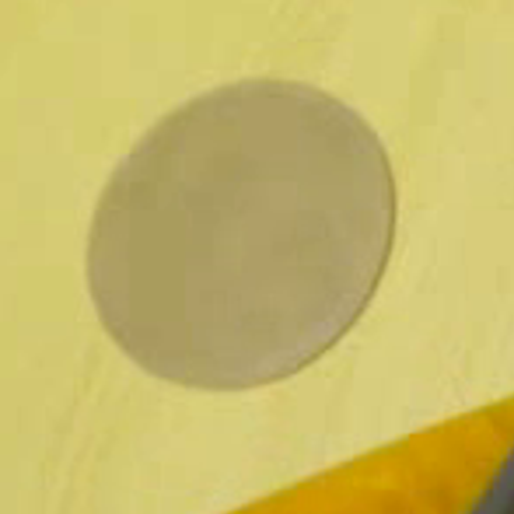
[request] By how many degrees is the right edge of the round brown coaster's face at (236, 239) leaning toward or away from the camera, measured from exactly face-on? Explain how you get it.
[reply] Normal (right, down, forward): (-0.51, -0.34, -0.79)
Result: 34° toward the camera
